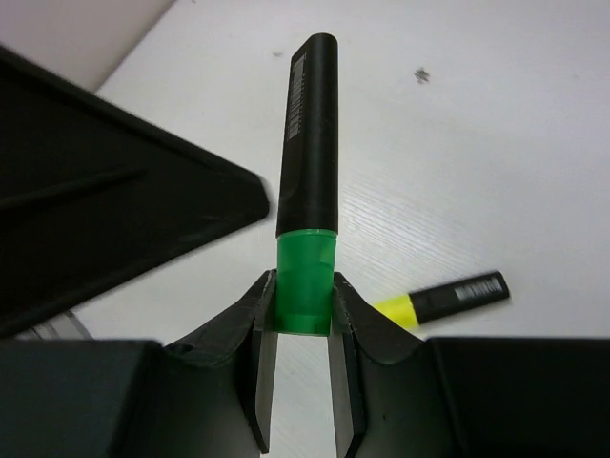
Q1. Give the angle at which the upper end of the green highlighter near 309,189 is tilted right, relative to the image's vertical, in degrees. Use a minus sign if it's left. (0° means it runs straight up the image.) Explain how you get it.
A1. Ends: upper 320,33; lower 300,334
Result: 4

